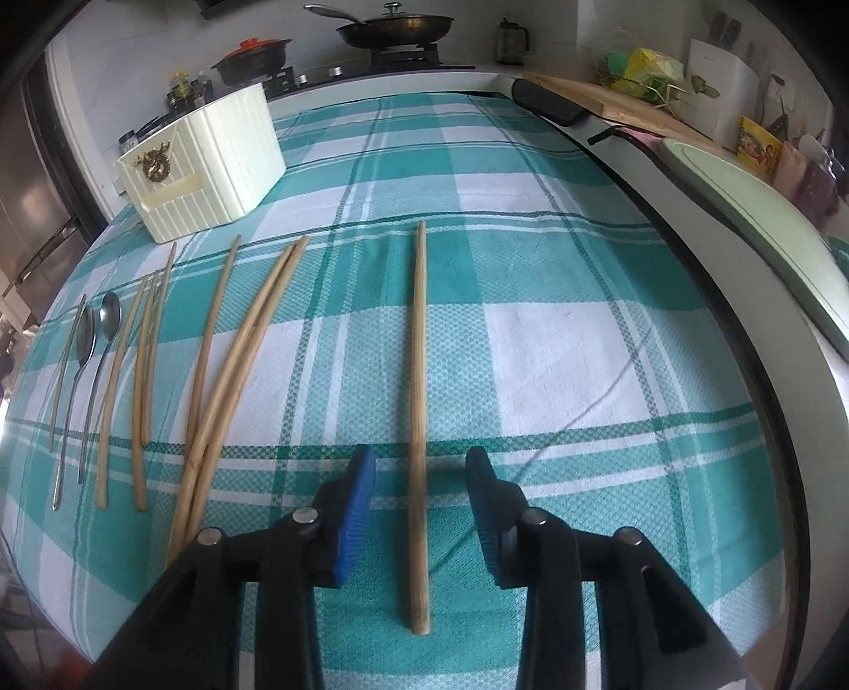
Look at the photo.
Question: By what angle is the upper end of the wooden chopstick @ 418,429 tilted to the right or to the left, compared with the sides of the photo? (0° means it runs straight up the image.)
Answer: 0 deg.

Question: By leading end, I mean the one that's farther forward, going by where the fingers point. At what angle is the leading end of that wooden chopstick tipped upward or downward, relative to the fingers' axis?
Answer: Upward by 43 deg.

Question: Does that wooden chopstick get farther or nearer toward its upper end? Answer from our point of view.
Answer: Farther.

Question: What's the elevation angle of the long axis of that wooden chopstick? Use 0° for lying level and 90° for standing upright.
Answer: 0 deg.

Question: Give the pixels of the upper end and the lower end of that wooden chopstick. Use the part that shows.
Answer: 419,221 and 417,635

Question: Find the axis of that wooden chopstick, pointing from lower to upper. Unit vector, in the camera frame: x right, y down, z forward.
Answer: (0.00, -0.81, 0.59)

